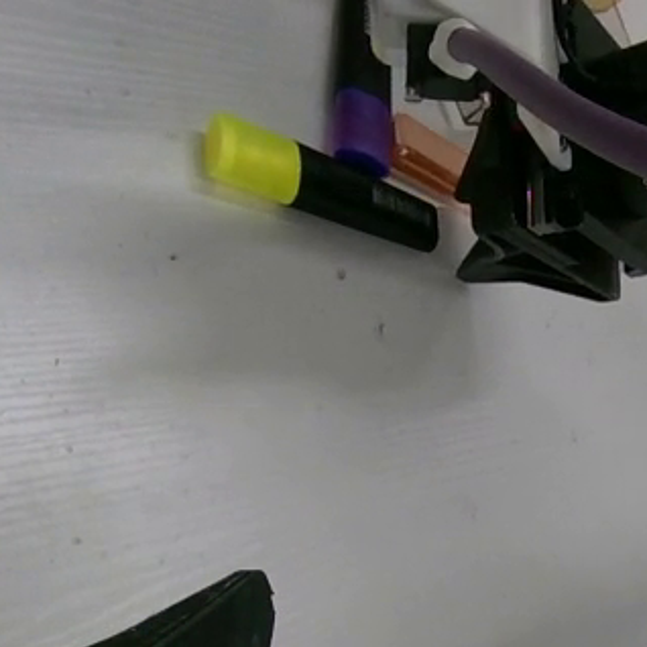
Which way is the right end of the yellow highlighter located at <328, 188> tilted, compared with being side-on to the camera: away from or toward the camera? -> away from the camera
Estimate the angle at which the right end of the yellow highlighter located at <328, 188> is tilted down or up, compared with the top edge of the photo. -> 22° down
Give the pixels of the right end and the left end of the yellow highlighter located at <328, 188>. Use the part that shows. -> <440, 233> and <205, 140>
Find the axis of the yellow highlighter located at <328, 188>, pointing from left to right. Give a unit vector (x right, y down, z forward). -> x=0.84, y=0.20, z=0.51
